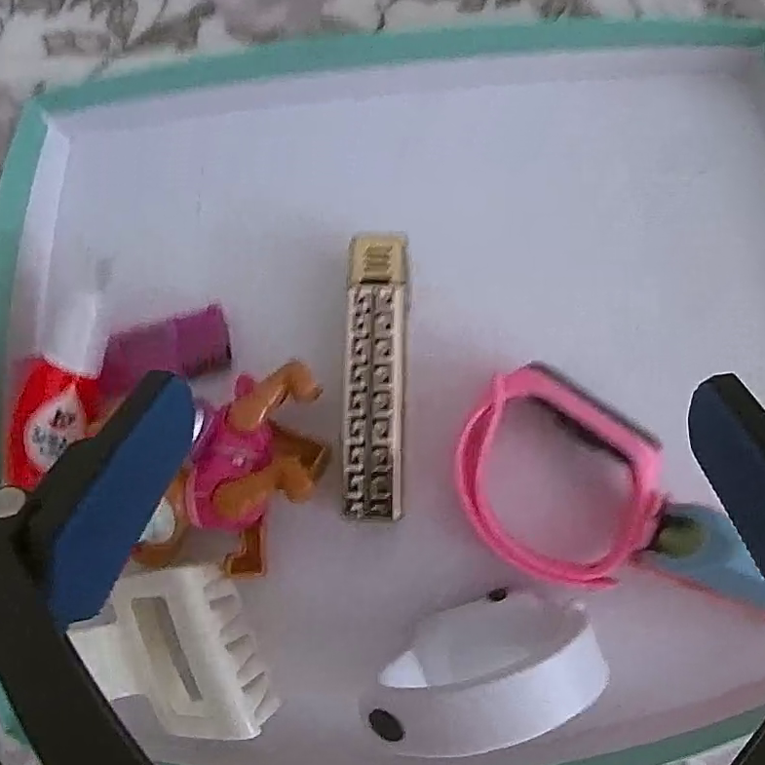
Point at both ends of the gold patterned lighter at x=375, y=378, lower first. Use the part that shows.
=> x=371, y=521 and x=381, y=234
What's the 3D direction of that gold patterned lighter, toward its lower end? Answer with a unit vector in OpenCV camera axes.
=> [-0.04, 0.99, -0.16]
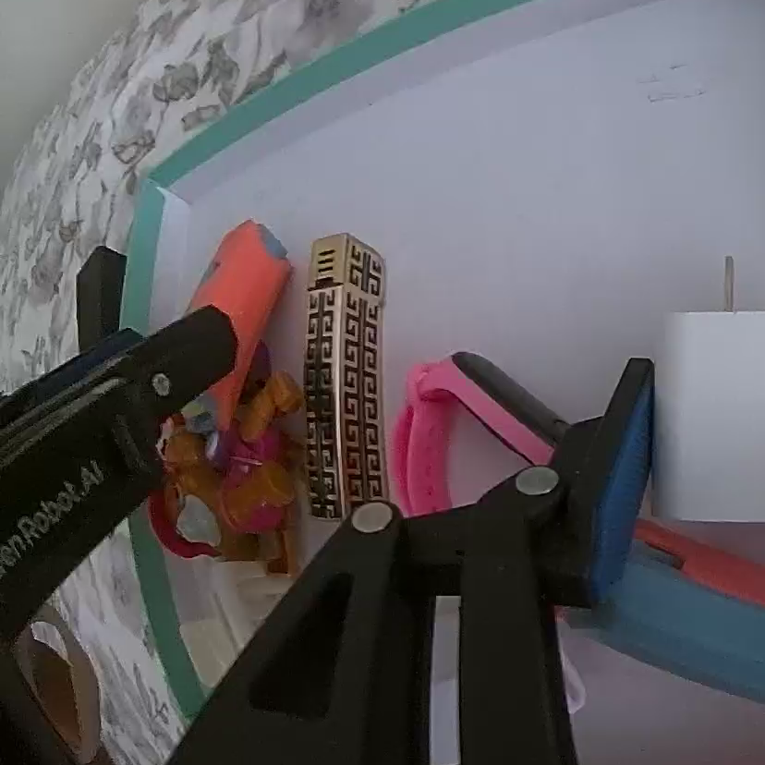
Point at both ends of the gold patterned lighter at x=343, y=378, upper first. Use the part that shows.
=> x=348, y=234 and x=354, y=521
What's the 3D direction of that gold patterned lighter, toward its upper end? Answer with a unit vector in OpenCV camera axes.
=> [0.00, -0.99, 0.14]
